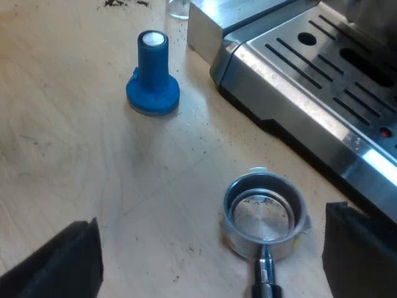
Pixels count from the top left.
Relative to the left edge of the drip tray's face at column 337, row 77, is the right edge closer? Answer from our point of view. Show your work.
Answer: Normal (right, down, forward): [0.10, -0.56, -0.82]
Result: No.
